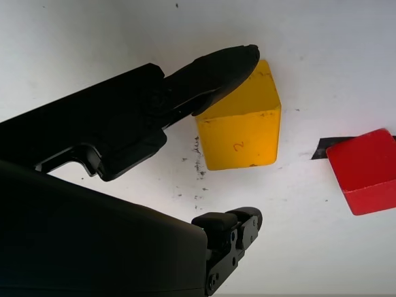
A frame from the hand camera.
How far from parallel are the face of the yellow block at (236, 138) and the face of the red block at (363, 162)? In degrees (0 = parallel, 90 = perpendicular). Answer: 89°
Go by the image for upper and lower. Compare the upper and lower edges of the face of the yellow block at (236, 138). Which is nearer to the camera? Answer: Upper
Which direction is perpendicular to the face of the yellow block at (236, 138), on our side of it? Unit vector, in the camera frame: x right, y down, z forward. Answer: x=0.01, y=0.72, z=-0.69
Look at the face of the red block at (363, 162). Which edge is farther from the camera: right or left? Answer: Left
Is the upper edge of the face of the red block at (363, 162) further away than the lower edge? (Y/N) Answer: Y
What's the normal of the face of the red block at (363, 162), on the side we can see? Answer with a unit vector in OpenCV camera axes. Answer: x=-0.54, y=-0.56, z=-0.63
